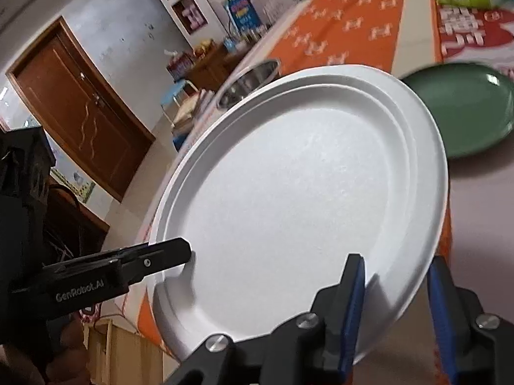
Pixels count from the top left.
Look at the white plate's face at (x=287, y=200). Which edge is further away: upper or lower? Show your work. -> Normal (right, down, forward): (-0.65, -0.43, -0.63)
Result: The upper edge.
